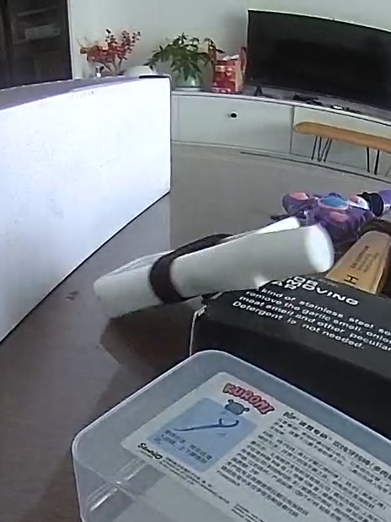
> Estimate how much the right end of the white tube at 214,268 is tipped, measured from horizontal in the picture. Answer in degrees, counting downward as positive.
-13
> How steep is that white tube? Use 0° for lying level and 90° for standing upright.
28 degrees
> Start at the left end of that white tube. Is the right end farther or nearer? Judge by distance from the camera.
nearer
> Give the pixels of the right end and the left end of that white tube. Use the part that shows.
334,247 and 96,300
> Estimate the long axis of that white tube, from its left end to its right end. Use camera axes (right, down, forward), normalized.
(0.76, -0.21, -0.62)
